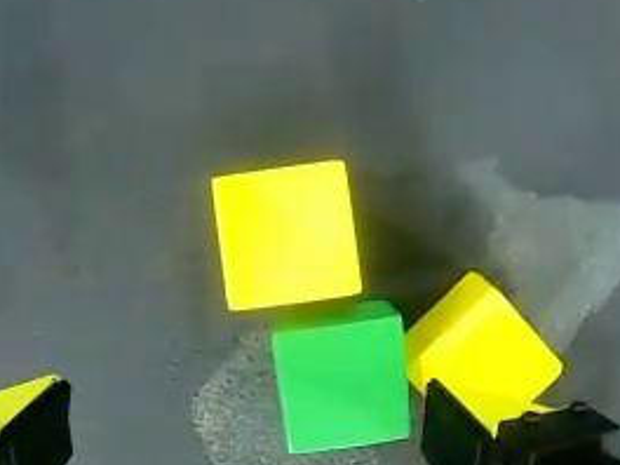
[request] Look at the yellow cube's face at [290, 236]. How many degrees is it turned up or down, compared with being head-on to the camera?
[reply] 2 degrees down.
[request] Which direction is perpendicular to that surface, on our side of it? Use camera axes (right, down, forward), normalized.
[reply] (0.02, 0.02, -1.00)
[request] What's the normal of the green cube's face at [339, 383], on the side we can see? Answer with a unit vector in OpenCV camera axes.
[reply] (-0.03, -0.01, -1.00)
